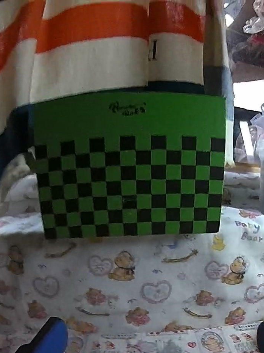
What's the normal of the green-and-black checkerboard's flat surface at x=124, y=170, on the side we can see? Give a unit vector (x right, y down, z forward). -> x=-0.01, y=0.13, z=-0.99
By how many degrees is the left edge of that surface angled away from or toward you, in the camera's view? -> away by 3°
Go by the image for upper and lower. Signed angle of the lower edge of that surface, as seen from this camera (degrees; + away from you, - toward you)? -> 6
